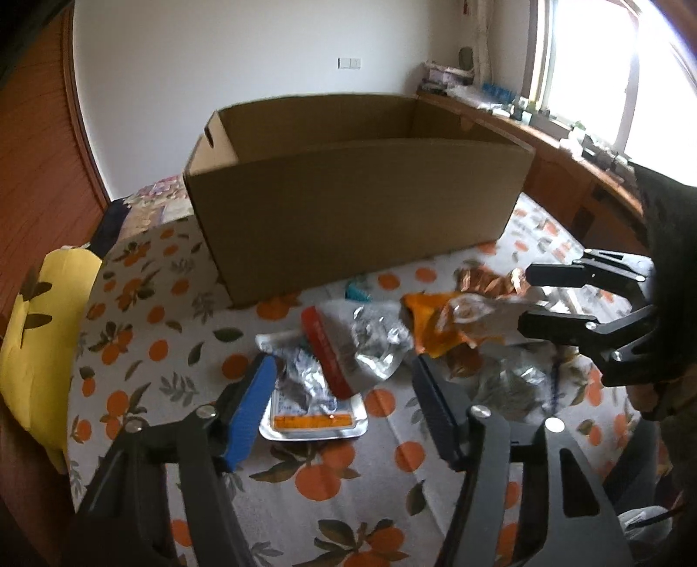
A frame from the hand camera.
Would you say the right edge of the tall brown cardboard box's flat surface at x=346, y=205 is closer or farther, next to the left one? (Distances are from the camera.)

Farther.

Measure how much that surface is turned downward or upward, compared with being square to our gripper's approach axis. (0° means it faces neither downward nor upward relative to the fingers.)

Down by 37°.

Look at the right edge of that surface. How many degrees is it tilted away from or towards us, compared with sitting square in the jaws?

Away by 21°.

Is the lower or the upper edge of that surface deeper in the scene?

Lower.

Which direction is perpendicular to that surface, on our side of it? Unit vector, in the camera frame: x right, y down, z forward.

x=0.36, y=0.73, z=-0.58

